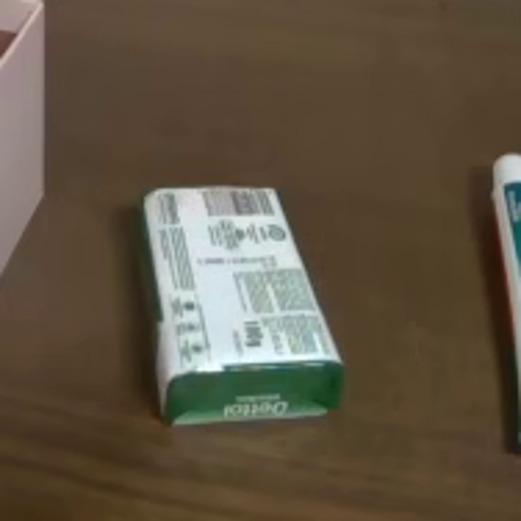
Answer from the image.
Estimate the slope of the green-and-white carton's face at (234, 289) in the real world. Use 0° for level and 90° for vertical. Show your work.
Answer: Normal (right, down, forward): x=0.10, y=-0.72, z=-0.69
Up: x=0.14, y=-0.73, z=-0.67
Result: 2°.
